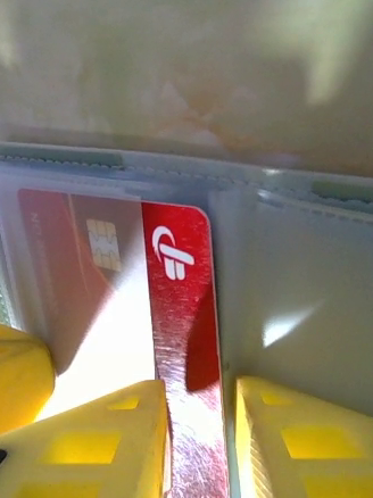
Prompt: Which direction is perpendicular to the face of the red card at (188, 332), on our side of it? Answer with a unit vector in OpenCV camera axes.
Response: [-0.52, 0.36, -0.77]

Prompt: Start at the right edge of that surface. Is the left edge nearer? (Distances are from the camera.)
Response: no

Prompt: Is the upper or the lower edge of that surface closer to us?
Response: the upper edge

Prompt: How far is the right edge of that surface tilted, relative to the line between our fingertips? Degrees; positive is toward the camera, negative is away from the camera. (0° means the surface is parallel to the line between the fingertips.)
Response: 31

